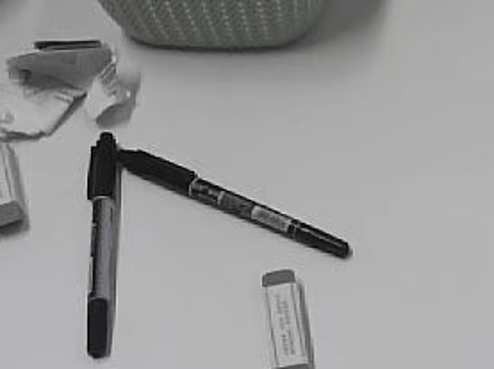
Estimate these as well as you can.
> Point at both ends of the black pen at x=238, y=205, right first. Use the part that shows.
x=350, y=253 and x=117, y=153
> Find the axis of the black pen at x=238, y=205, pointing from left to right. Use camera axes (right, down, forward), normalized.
[0.79, 0.34, -0.51]
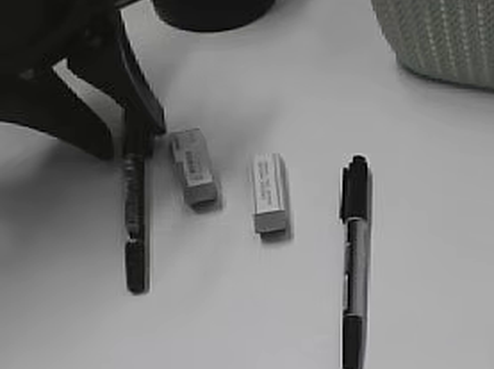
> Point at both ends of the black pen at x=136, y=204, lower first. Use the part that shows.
x=136, y=293 and x=135, y=113
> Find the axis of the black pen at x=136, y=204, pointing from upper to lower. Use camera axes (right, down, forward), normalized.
[0.05, 0.68, -0.73]
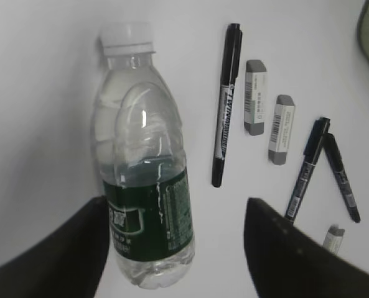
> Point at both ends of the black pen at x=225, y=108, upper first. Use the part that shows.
x=235, y=23 and x=215, y=187
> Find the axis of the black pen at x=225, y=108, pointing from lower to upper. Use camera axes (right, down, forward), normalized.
[0.09, -0.96, -0.26]
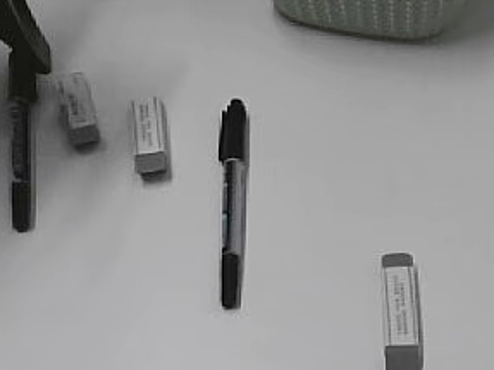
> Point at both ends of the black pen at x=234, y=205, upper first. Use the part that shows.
x=236, y=100 and x=231, y=308
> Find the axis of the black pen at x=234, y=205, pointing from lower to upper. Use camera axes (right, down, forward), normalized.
[0.02, -0.73, 0.68]
